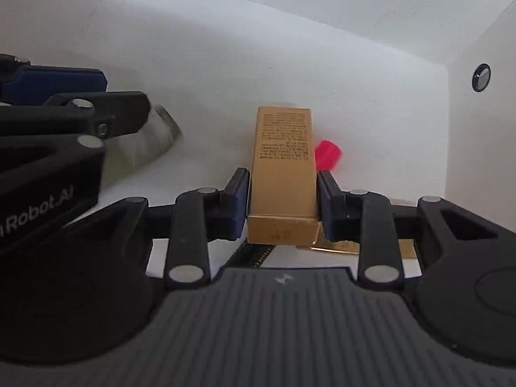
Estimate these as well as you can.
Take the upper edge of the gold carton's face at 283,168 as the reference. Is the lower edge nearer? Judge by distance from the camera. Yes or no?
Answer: yes
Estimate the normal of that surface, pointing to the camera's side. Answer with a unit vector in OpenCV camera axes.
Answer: x=-0.03, y=-0.56, z=-0.83
